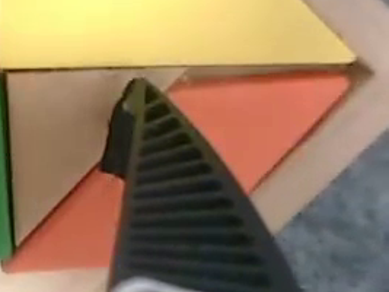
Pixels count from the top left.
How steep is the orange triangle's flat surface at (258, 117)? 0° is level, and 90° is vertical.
3°
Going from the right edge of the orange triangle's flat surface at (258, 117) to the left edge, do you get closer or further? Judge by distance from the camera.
Closer
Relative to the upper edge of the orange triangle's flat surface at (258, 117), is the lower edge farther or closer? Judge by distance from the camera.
Farther
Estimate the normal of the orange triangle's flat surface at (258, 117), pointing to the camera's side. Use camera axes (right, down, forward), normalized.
[0.31, 0.36, -0.88]
